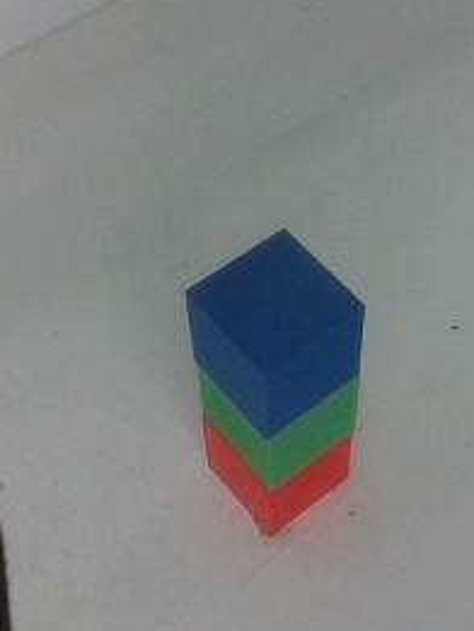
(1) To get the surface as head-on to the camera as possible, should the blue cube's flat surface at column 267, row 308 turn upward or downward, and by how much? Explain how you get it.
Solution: Normal (right, down, forward): [-0.01, -0.48, -0.87]
Result: Turn it down by 29°.
